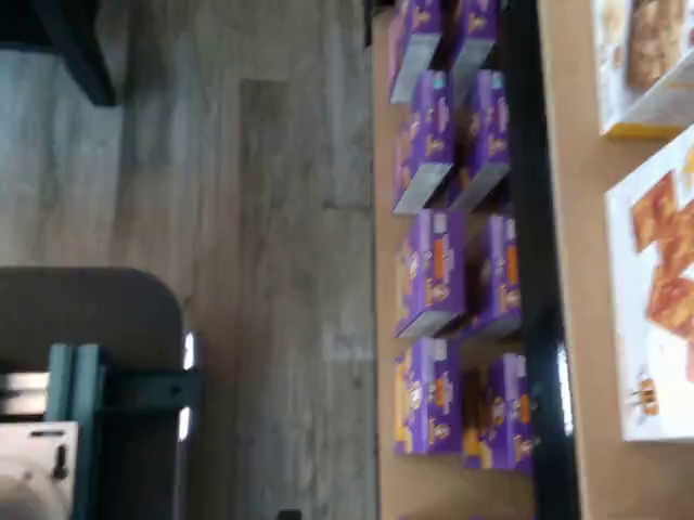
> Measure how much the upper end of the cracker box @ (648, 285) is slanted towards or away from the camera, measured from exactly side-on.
8 degrees away
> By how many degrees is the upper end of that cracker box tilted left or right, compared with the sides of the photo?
1 degree left
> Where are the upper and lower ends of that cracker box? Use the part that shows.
(646, 131) and (650, 442)
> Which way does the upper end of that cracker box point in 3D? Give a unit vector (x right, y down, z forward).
(0.05, -0.99, 0.16)
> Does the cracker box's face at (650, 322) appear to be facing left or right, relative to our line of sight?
left
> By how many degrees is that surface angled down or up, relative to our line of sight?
3 degrees up
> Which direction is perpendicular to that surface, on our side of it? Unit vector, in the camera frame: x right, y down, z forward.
(-1.00, -0.05, -0.08)
